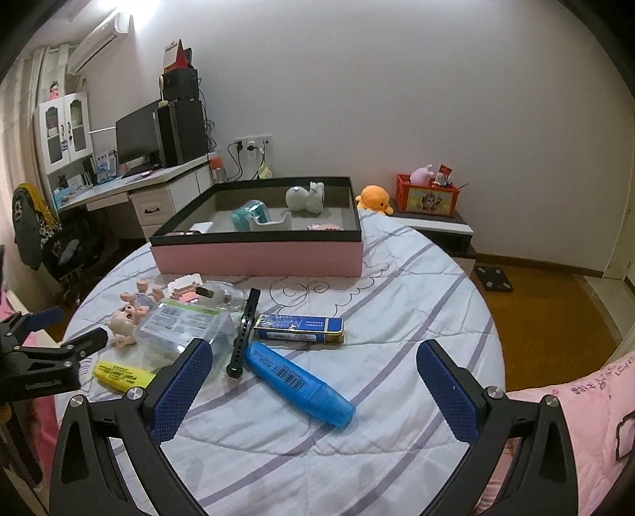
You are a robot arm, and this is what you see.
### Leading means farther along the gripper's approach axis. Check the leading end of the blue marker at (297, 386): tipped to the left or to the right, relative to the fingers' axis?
left

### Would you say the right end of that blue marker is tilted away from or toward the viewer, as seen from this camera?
toward

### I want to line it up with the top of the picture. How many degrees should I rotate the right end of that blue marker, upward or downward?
turn it 36° up

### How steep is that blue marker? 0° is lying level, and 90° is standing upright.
3°

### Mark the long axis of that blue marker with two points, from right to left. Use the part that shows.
(350, 421) and (246, 347)

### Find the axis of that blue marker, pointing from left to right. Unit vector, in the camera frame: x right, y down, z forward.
[0.77, 0.28, -0.57]

